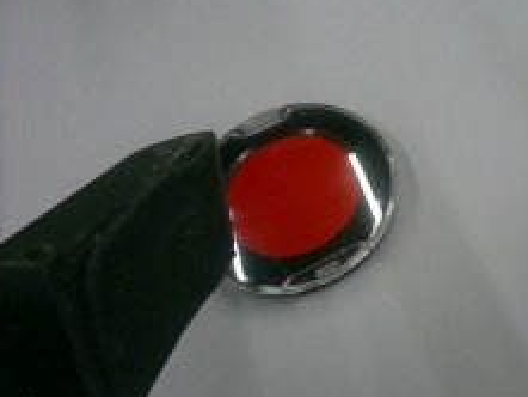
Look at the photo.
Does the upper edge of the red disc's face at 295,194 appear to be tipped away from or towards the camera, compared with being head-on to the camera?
away
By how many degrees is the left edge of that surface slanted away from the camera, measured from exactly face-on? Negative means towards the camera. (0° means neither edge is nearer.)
19
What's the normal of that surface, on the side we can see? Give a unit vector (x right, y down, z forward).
[-0.33, -0.45, -0.83]
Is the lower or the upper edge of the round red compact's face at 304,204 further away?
upper
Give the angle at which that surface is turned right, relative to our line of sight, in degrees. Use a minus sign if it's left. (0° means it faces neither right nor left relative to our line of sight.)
-18
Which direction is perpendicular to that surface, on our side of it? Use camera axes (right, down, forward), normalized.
[-0.33, -0.45, -0.83]
